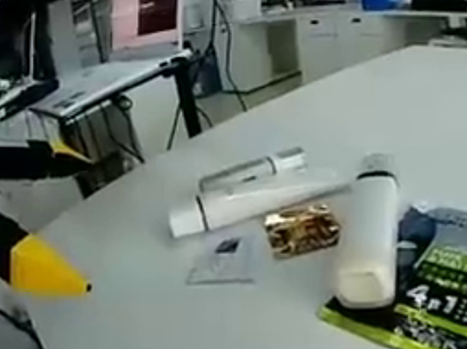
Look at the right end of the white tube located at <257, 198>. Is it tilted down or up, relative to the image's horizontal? up
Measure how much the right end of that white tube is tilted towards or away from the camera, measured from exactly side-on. away by 13°
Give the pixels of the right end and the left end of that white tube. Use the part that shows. <346, 173> and <169, 223>
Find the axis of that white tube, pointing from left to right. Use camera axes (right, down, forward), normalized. (0.96, -0.24, 0.16)
